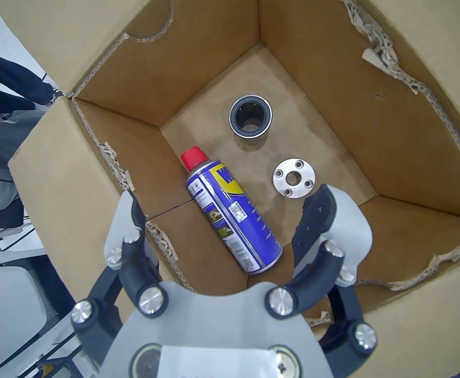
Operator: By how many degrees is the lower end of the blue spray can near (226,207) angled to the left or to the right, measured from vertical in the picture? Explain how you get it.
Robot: Ends: lower (269,267); upper (186,151)
Result: 36 degrees to the right.
